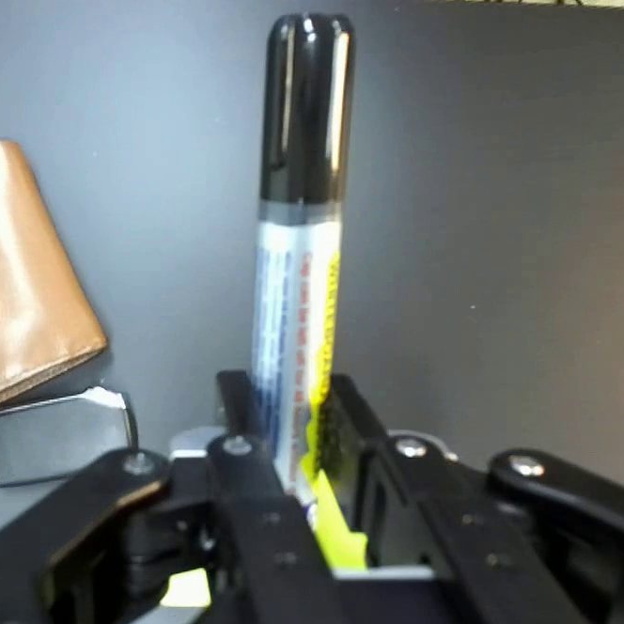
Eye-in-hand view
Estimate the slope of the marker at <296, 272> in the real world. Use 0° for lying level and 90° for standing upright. 24°
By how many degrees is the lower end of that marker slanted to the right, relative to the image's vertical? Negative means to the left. -3
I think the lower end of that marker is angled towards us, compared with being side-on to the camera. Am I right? no
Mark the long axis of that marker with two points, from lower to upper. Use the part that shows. <283, 510> and <311, 14>
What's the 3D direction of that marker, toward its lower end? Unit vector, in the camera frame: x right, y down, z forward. (-0.06, 0.97, 0.26)
